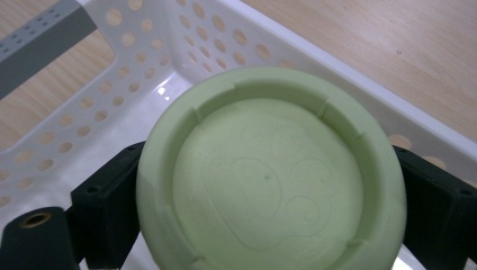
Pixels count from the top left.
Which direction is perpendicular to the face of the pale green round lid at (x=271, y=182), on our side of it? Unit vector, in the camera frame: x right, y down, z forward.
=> (0.01, -0.40, -0.92)
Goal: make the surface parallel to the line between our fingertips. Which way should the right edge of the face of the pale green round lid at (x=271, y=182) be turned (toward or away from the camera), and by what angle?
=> 0 degrees
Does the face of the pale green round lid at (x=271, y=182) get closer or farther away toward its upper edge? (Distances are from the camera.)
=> farther away
